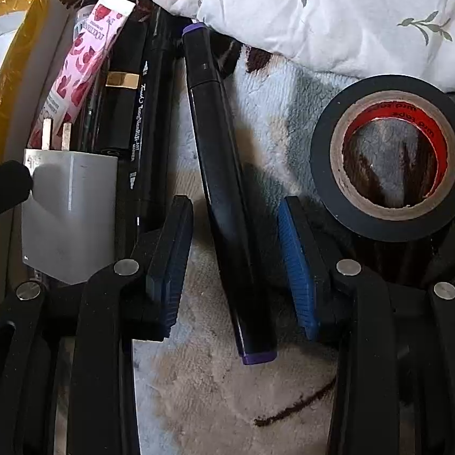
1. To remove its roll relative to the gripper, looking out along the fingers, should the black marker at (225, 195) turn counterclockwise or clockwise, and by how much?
Turn it 14 degrees clockwise
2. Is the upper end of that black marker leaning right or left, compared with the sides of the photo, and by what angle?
11 degrees left
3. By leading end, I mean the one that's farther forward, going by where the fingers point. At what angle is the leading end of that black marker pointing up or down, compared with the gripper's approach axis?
51 degrees up
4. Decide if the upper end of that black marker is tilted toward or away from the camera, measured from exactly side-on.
Away from the camera
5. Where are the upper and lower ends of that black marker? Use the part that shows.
(194, 24) and (260, 363)
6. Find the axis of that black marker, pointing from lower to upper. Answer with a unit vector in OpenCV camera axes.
[-0.19, -0.97, 0.13]
